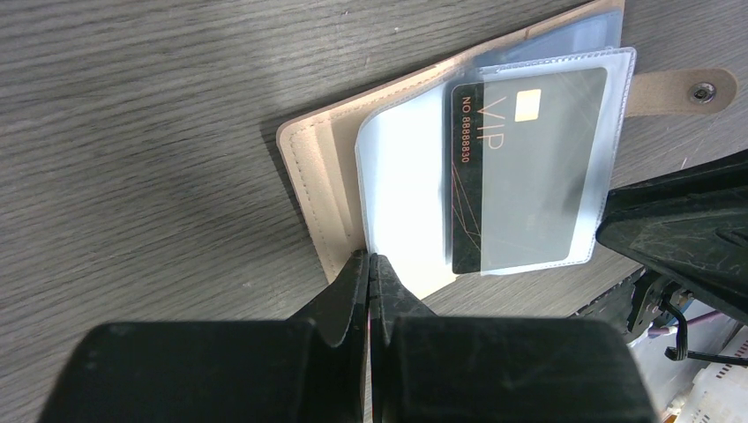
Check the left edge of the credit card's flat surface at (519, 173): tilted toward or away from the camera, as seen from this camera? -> toward
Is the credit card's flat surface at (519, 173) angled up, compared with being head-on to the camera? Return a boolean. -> false
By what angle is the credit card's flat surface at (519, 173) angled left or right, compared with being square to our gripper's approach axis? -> right by 6 degrees
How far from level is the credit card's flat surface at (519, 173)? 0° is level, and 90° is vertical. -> 23 degrees
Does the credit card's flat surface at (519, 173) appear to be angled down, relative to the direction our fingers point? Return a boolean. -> false
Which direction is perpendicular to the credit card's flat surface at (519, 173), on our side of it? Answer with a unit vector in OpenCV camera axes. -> [0.11, 0.50, -0.86]
